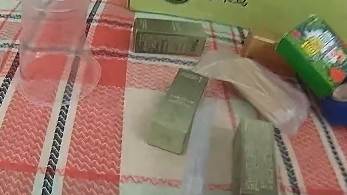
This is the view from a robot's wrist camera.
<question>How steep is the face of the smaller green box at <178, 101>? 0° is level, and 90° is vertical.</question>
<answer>5°</answer>
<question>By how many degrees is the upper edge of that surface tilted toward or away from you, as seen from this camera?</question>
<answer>away from me by 44°</answer>
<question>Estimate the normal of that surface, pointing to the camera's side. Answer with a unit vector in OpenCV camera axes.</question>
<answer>x=0.14, y=-0.69, z=-0.71</answer>
